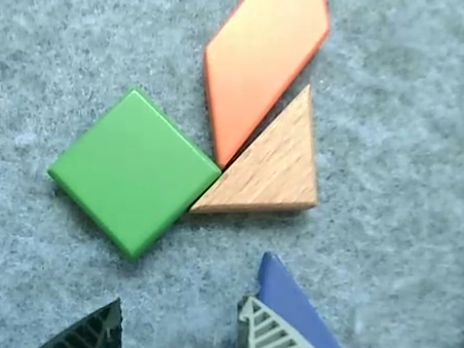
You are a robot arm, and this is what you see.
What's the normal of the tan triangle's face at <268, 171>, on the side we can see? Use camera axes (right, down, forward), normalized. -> x=0.16, y=-0.26, z=-0.95
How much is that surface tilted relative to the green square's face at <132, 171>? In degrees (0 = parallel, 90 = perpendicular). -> 1 degree
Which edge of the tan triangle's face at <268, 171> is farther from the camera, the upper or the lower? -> upper
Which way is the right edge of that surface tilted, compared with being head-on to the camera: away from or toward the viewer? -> away
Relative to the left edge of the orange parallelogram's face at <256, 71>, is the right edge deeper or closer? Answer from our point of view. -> deeper
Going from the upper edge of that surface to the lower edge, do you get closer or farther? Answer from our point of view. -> closer
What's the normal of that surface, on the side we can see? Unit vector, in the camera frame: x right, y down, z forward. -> x=0.12, y=-0.21, z=-0.97
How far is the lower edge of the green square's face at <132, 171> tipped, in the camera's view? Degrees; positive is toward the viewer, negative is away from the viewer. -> 15
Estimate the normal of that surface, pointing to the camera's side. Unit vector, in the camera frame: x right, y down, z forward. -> x=0.15, y=-0.25, z=-0.96
